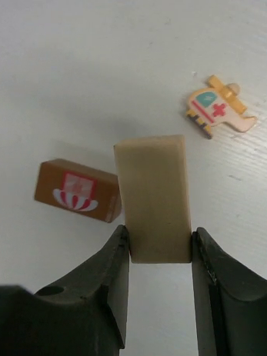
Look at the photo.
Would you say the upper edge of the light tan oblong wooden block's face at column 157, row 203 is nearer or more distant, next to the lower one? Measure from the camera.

nearer

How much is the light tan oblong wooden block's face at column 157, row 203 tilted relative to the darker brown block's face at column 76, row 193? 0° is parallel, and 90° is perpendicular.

6°

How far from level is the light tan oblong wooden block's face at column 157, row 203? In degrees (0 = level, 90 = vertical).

6°

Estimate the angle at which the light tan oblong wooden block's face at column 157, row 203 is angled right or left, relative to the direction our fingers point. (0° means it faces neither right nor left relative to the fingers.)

7° left

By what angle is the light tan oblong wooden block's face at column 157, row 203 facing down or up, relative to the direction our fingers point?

33° up

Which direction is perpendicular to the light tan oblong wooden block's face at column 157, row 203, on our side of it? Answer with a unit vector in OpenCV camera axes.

(-0.19, 0.24, -0.95)

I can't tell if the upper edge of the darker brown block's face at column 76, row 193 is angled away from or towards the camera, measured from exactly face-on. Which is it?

towards the camera

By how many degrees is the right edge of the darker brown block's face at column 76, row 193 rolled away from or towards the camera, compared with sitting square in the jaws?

5° towards the camera

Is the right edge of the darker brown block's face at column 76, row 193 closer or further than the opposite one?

closer

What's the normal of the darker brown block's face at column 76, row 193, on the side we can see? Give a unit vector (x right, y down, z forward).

(-0.19, 0.14, -0.97)

